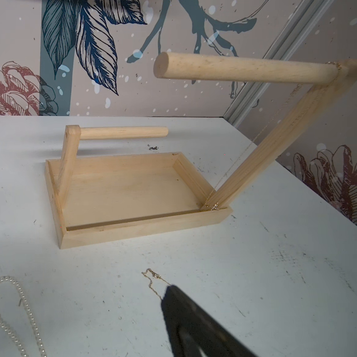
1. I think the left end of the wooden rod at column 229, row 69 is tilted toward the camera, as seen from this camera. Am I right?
yes
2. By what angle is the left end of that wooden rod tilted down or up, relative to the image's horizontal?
4 degrees up
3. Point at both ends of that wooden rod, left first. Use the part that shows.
column 154, row 64 and column 336, row 75
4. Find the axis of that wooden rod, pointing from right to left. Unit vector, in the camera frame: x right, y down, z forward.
[-0.73, 0.07, -0.68]
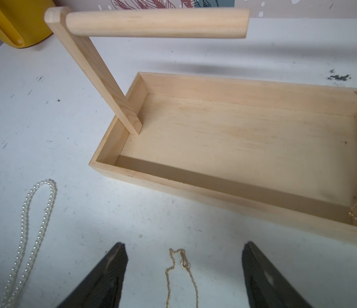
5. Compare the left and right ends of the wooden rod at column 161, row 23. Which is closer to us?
right
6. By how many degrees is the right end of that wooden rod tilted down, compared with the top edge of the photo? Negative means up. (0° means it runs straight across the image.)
-1
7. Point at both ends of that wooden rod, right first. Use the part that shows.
column 248, row 22 and column 66, row 25
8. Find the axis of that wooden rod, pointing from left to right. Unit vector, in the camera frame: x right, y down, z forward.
[0.96, 0.14, -0.25]
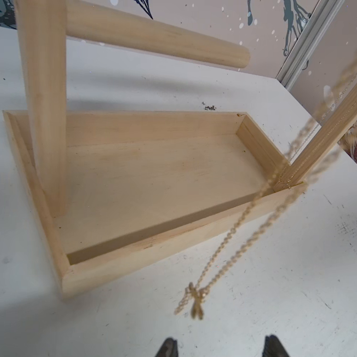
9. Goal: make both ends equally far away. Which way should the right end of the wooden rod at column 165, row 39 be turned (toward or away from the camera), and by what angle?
turn it 37 degrees toward the camera
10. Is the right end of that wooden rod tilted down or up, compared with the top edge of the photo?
down
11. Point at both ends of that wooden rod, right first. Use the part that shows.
column 249, row 58 and column 64, row 17
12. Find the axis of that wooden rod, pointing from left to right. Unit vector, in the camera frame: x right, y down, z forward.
[0.81, -0.19, 0.56]
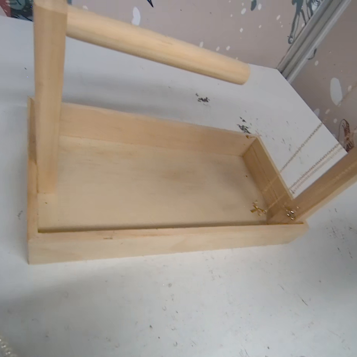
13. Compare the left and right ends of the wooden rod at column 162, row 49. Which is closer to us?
left
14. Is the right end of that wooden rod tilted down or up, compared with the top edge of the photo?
down
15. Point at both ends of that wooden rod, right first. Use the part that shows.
column 248, row 76 and column 66, row 19
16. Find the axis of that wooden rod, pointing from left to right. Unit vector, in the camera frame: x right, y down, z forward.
[0.87, 0.06, 0.48]
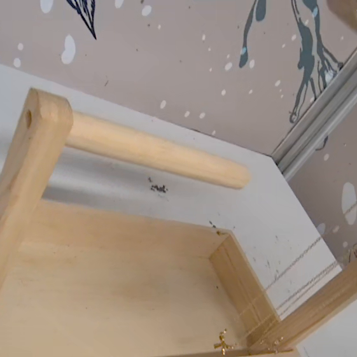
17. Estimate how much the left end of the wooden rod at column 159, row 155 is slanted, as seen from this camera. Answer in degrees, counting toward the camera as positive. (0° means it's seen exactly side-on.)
42
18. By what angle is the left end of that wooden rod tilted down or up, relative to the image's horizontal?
17 degrees up
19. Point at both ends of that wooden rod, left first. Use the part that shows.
column 68, row 127 and column 248, row 182
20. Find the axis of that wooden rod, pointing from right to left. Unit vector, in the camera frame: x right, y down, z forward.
[-0.71, -0.18, -0.68]
